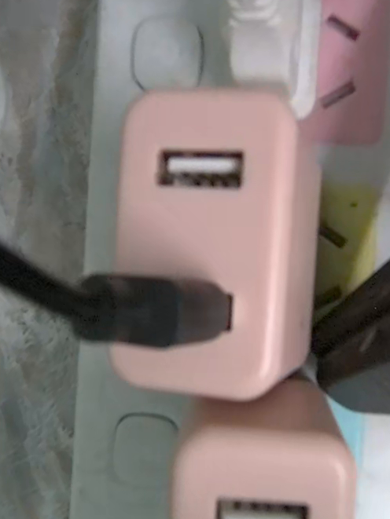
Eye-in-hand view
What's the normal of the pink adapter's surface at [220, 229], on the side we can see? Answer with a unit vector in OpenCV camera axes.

(-0.30, -0.05, -0.95)

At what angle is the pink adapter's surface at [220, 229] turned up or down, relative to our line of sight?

Up by 6°.

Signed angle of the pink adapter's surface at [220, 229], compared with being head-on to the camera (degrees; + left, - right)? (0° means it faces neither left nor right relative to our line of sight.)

15

